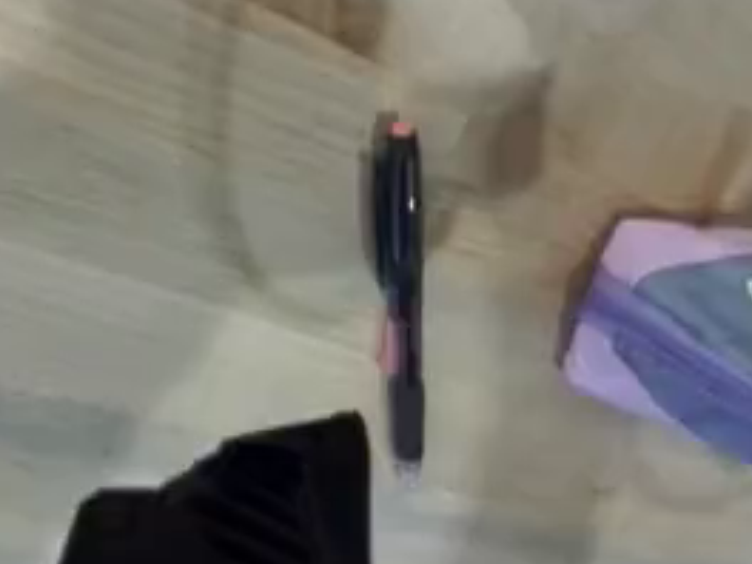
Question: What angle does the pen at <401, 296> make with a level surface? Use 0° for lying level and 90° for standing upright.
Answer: 1°.

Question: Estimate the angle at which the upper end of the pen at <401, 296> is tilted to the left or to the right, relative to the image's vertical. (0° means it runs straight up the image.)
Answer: Left by 2°.

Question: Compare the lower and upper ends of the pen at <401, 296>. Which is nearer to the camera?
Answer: Upper.

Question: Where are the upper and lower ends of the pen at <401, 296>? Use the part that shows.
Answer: <394, 117> and <409, 471>

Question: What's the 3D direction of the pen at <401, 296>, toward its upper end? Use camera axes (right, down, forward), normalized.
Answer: [-0.05, -0.89, -0.46]

